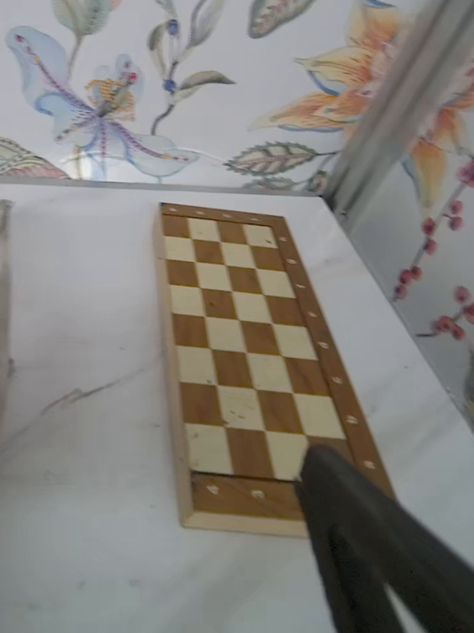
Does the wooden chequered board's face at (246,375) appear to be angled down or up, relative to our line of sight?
up
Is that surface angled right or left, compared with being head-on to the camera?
right
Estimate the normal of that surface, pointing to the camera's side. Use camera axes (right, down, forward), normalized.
x=0.33, y=-0.59, z=-0.74
